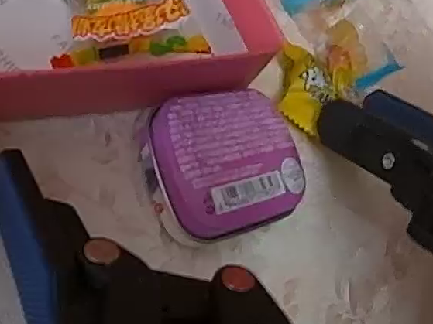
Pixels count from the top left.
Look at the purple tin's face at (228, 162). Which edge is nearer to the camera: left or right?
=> Left.
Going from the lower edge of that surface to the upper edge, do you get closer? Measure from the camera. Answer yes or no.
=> No.
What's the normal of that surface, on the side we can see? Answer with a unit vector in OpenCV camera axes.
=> x=0.55, y=-0.43, z=-0.71
